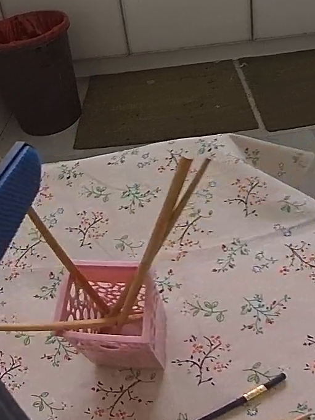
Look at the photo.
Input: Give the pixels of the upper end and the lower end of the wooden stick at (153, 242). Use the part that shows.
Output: (188, 158) and (117, 324)
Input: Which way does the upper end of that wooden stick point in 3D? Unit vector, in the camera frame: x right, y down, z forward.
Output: [0.33, -0.84, -0.43]
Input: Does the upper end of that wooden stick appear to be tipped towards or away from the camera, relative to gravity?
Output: Away
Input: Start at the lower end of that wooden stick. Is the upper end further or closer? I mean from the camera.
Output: Closer
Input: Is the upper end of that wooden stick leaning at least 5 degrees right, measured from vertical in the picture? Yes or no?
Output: Yes
